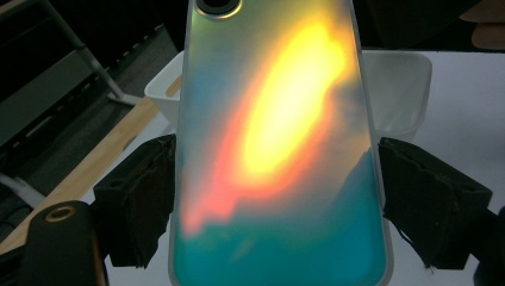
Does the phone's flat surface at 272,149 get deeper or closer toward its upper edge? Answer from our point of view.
Deeper
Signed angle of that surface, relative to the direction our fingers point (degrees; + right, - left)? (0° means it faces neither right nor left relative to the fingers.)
3
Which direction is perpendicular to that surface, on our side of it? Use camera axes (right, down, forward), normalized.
(0.04, -0.26, -0.96)
